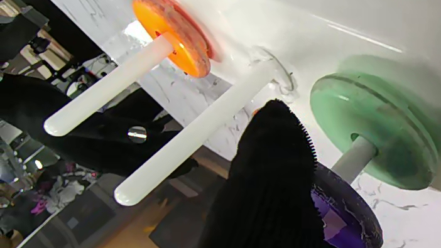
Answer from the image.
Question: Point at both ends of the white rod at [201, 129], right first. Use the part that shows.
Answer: [273, 64] and [119, 203]

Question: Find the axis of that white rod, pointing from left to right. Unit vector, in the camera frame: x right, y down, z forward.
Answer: [0.70, -0.70, 0.16]

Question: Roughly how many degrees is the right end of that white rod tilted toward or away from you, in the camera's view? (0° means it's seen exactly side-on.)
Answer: away by 7°

